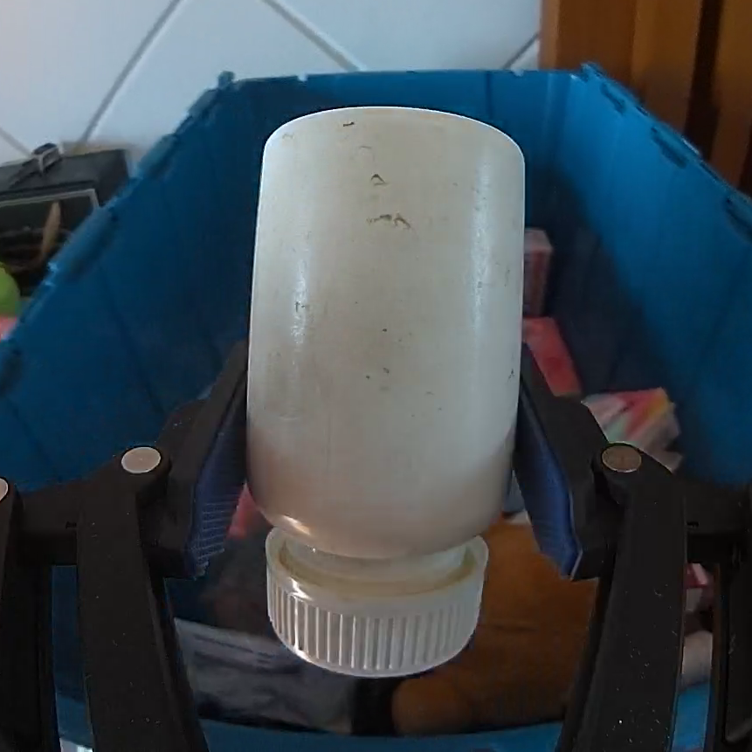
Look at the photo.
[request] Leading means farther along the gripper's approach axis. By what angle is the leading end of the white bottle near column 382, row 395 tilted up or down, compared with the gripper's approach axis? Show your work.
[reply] Ends: upper column 400, row 106; lower column 361, row 678
Axis, lower to upper (right, down, forward): [0.06, -0.99, -0.15]
Fingers: [0.01, -0.53, 0.85]
Result: 67° up
